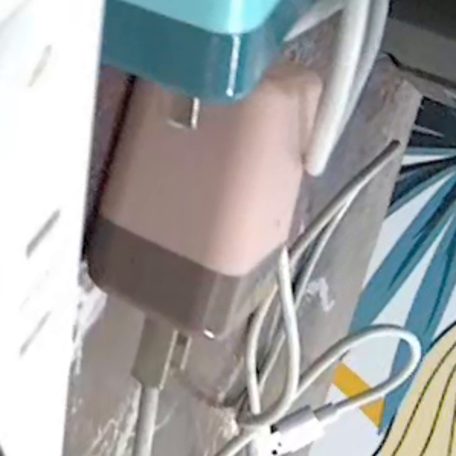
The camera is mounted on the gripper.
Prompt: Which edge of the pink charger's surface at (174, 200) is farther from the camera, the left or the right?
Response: left

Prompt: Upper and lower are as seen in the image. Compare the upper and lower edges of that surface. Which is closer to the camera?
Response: upper

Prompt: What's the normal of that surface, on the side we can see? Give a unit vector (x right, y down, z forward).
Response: [-0.25, 0.19, -0.95]

